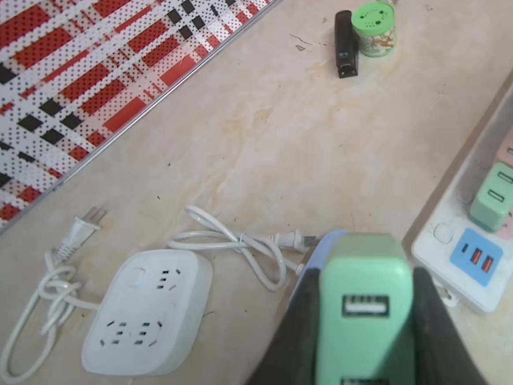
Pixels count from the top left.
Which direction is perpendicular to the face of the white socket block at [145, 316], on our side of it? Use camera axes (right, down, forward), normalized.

(-0.45, -0.44, -0.78)

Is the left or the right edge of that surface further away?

Left

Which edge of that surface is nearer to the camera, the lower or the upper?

Lower

